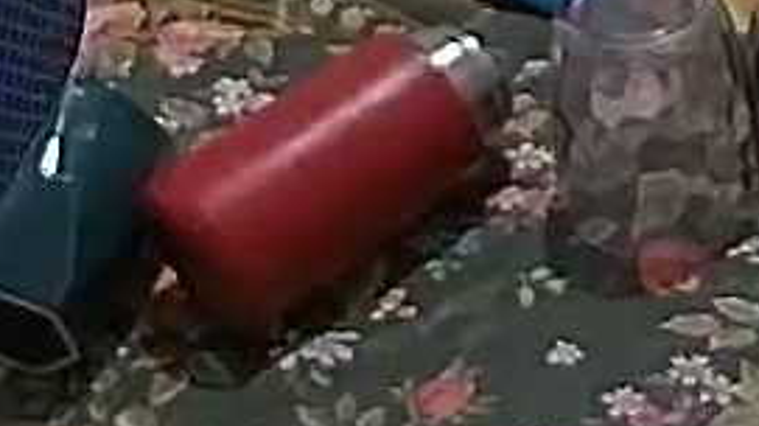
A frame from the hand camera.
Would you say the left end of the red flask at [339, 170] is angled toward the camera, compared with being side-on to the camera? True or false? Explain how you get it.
Ends: left [179, 282]; right [498, 55]
Axis, right to left (right, down, forward): [-0.75, 0.58, -0.30]
Result: true
